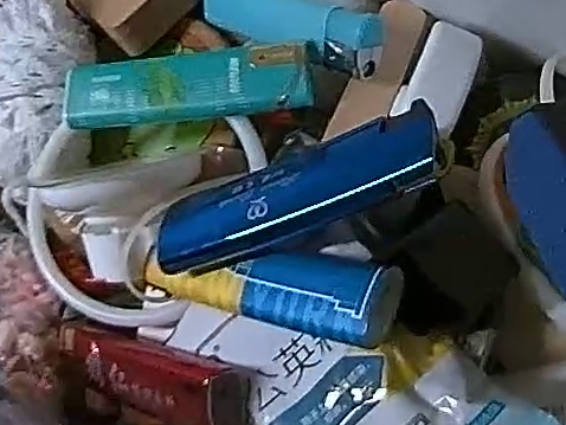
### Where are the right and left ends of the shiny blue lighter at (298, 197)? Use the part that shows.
(440, 133) and (153, 253)

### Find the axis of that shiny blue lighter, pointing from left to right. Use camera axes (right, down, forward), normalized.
x=0.81, y=-0.33, z=-0.48

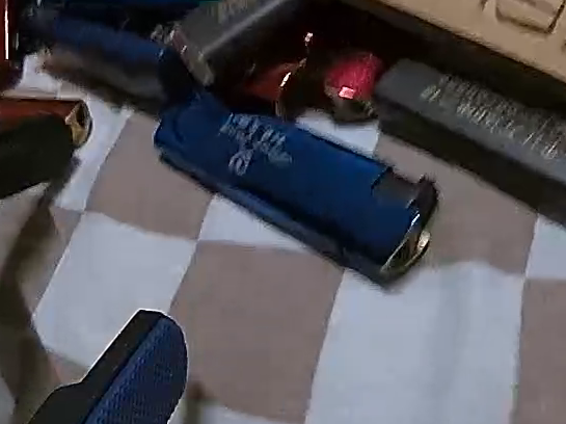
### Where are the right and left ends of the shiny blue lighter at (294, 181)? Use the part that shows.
(427, 244) and (164, 114)

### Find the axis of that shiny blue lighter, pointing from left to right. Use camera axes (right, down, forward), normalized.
x=0.72, y=0.38, z=-0.58

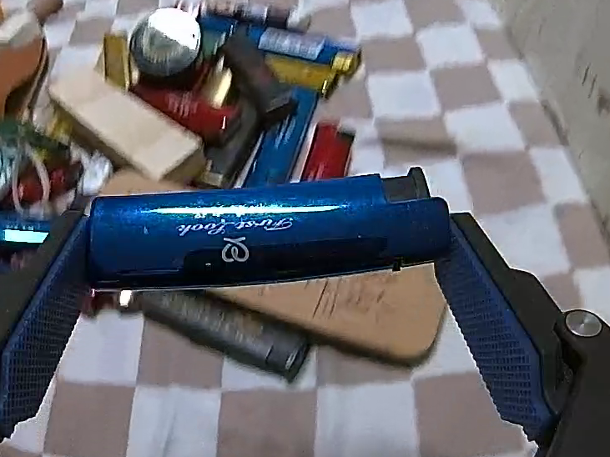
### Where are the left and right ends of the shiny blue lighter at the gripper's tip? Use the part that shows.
(85, 247) and (449, 212)

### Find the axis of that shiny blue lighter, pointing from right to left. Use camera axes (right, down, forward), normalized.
x=-0.99, y=0.11, z=-0.04

